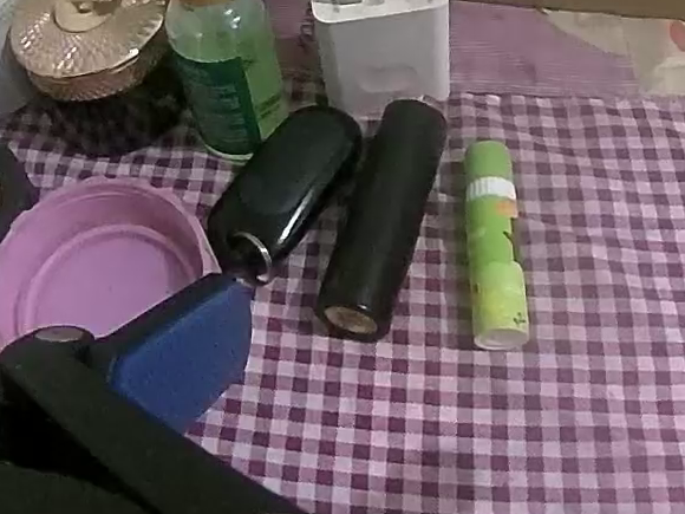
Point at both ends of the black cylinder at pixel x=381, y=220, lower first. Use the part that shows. x=343, y=338 and x=421, y=101
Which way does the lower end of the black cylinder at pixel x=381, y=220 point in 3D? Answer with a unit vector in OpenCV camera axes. x=-0.29, y=0.84, z=-0.46
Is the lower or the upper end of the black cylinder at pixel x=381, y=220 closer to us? Lower.
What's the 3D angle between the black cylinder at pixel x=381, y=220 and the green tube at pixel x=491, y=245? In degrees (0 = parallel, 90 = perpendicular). 15 degrees.
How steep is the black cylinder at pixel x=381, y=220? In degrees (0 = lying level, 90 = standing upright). 0 degrees.
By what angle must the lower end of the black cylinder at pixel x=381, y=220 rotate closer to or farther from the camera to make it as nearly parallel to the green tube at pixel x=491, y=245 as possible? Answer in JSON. {"turn": "closer", "degrees": 3}
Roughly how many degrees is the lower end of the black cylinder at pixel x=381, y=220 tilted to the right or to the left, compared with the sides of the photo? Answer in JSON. {"direction": "left", "degrees": 18}
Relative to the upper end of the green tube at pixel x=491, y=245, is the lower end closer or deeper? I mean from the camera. Closer.
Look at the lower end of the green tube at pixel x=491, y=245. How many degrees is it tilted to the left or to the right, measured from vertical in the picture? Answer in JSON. {"direction": "right", "degrees": 5}
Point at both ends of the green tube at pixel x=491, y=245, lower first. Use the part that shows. x=500, y=350 and x=483, y=140
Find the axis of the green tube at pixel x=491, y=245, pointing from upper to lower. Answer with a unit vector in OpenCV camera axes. x=-0.03, y=0.86, z=-0.51
